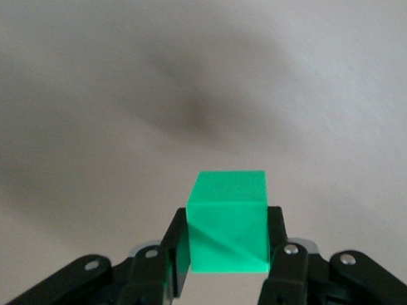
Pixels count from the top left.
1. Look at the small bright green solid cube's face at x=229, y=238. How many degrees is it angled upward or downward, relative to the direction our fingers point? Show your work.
Normal (right, down, forward): x=-0.15, y=0.26, z=-0.95
Fingers: x=0.13, y=-0.25, z=0.96
Result: 0°.
